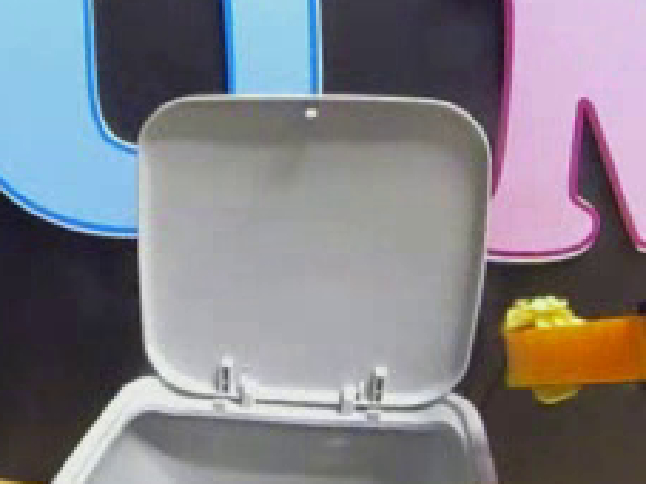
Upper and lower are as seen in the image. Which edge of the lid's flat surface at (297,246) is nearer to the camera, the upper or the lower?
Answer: the upper edge
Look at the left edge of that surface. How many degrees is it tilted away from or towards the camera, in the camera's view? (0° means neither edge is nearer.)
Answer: away from the camera by 6 degrees
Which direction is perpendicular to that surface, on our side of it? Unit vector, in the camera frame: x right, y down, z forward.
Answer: (-0.08, 0.39, -0.92)
